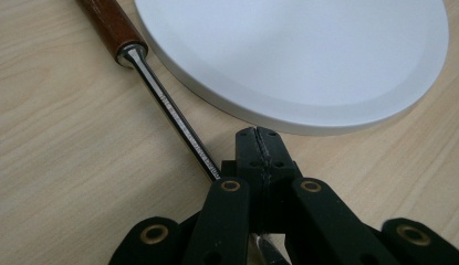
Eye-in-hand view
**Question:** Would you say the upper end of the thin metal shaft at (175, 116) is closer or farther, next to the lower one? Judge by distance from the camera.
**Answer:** Farther.

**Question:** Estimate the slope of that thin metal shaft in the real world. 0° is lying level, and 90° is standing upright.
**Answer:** 2 deg.

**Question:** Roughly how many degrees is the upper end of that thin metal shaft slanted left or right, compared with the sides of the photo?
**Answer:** Left by 34 deg.

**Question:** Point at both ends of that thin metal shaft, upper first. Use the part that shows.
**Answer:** (127, 46) and (218, 179)

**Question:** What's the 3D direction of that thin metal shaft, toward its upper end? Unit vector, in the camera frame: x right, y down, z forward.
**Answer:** x=-0.57, y=-0.80, z=0.16

